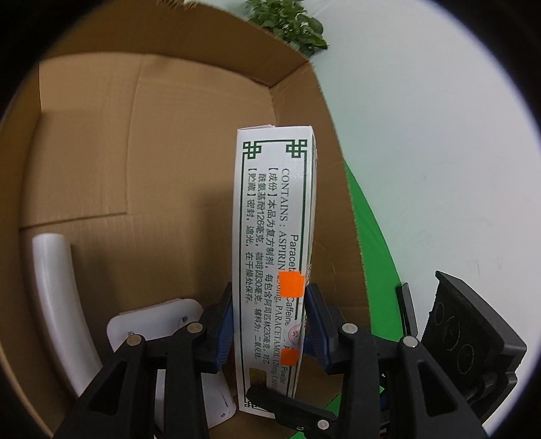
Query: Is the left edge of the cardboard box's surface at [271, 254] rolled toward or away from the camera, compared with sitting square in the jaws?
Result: Away
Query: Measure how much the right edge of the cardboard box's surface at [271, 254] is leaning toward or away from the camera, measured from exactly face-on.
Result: Toward by 12°
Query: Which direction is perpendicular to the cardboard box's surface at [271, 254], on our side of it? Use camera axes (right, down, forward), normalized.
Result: [-0.20, 0.00, -0.98]
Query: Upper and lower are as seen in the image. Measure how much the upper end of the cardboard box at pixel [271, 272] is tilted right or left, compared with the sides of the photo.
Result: 0°
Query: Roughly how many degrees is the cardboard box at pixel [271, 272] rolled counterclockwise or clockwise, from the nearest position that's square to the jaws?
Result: 0°
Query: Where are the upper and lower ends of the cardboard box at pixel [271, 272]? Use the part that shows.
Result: [272, 124] and [270, 417]
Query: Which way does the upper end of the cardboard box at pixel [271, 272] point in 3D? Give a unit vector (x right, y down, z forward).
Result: [0.01, -1.00, 0.00]
